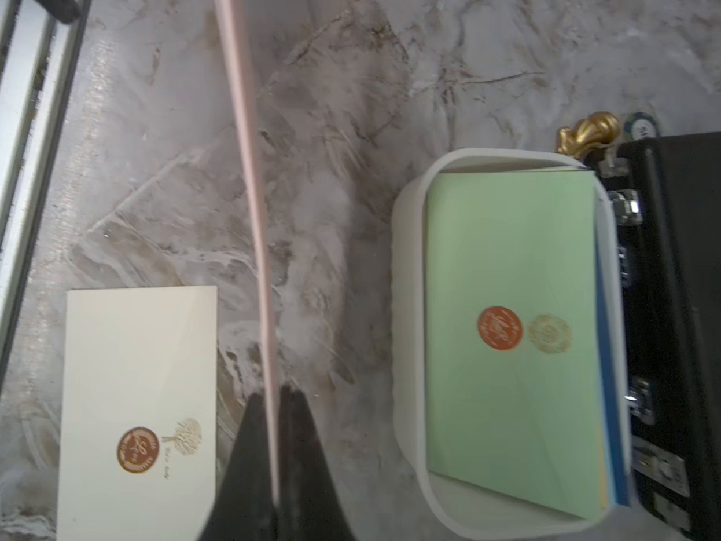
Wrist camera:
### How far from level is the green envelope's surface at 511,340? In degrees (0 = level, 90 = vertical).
35 degrees

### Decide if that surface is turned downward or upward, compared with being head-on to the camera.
down

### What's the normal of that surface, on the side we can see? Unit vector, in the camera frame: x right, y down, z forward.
(-0.25, 0.10, -0.96)

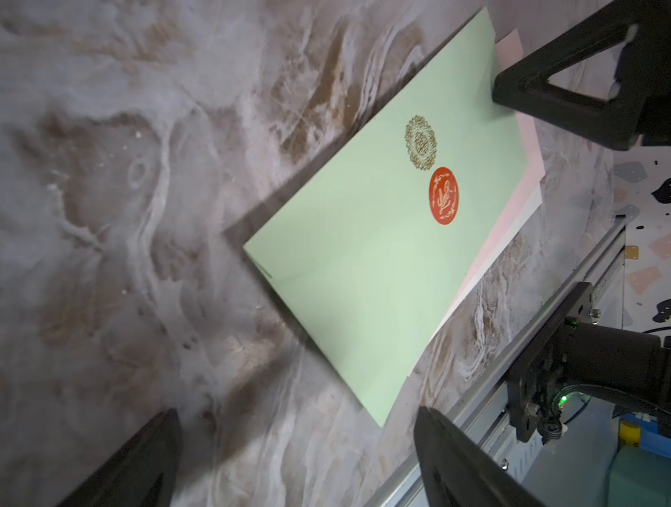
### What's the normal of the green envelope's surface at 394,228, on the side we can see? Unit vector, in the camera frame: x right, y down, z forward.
(0.64, 0.05, -0.76)

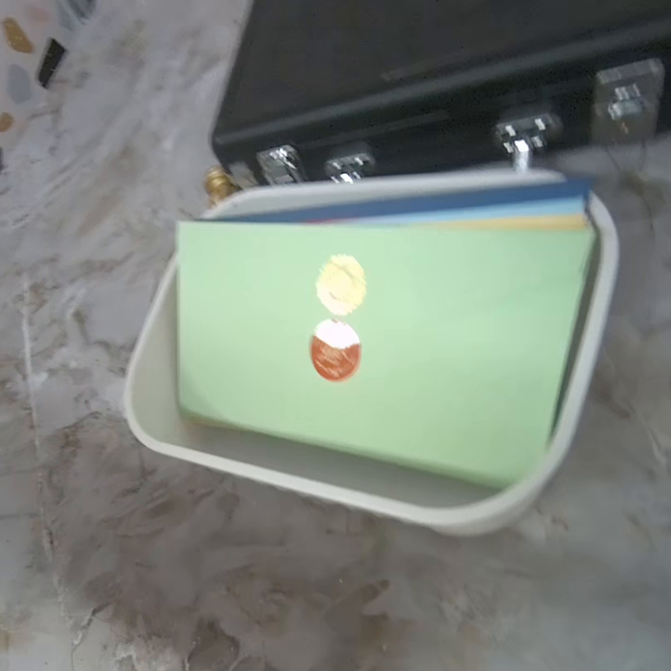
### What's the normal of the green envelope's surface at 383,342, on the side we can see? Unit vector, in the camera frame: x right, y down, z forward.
(-0.43, 0.07, -0.90)

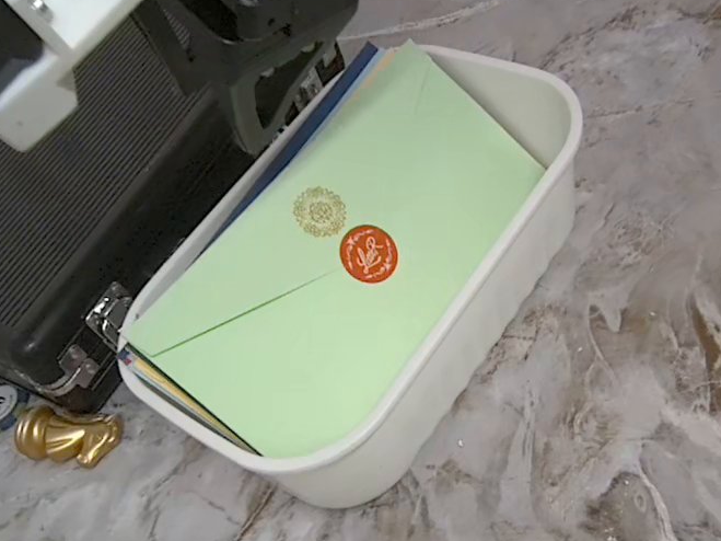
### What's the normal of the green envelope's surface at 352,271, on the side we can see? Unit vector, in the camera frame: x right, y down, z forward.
(0.17, -0.40, -0.90)

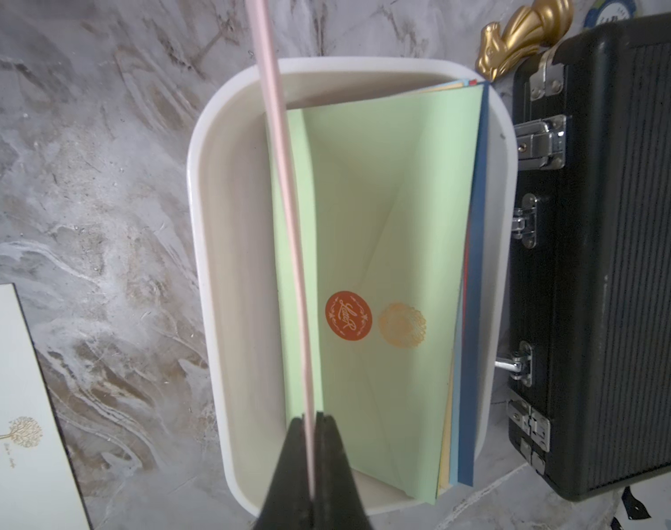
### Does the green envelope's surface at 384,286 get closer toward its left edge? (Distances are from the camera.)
no

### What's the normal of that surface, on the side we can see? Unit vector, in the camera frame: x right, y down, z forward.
(-0.37, 0.28, -0.88)

